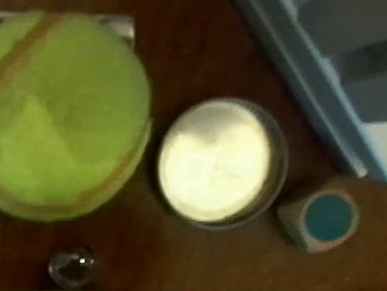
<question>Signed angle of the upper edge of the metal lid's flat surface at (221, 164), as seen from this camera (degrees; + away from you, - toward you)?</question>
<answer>-3</answer>
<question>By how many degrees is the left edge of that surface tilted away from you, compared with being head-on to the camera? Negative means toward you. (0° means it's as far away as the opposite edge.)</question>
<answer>-13</answer>
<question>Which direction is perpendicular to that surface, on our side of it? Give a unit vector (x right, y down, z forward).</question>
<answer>[0.19, 0.03, -0.98]</answer>
